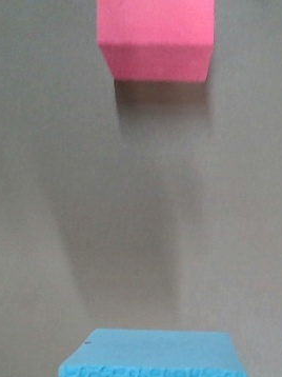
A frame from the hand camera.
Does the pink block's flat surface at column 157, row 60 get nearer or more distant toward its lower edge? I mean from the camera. more distant
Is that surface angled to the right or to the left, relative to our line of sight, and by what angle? to the left by 4 deg
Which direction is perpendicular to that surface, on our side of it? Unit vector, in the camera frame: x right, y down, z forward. x=-0.01, y=1.00, z=-0.06
